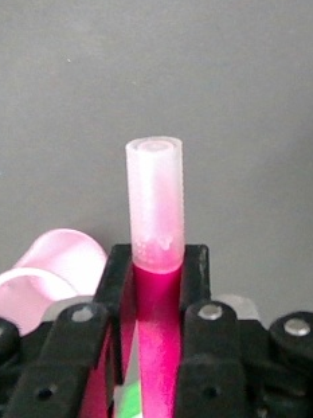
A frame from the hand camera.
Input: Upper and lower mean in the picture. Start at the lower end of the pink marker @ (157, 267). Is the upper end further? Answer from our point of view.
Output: no
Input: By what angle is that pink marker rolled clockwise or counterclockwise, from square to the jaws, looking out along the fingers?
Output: 0 degrees
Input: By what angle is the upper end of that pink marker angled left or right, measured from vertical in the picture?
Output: 2 degrees left
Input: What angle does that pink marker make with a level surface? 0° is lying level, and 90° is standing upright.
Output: 1 degree
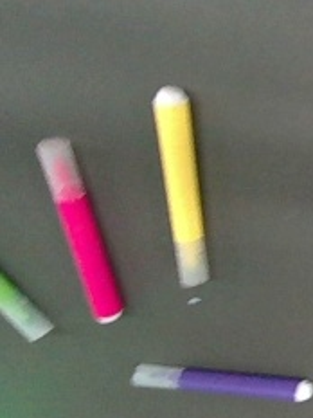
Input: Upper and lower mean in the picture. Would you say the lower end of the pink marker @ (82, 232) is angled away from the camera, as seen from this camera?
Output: yes
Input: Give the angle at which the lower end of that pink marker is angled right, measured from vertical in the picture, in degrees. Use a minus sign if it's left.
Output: 19
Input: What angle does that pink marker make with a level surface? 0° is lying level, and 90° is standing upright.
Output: 2 degrees
